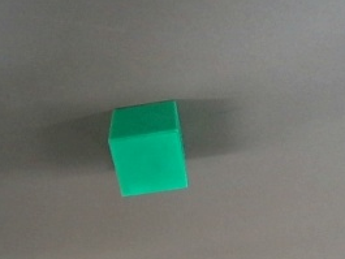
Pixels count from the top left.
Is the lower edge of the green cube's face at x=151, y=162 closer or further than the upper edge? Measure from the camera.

Further

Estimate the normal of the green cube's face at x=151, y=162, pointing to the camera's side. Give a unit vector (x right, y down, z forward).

(-0.03, 0.41, -0.91)

